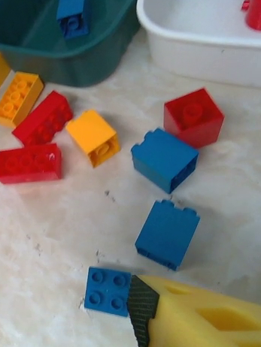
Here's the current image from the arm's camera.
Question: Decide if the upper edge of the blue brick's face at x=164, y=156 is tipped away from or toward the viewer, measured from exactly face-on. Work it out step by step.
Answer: Normal (right, down, forward): [-0.09, -0.38, -0.92]
Result: Away.

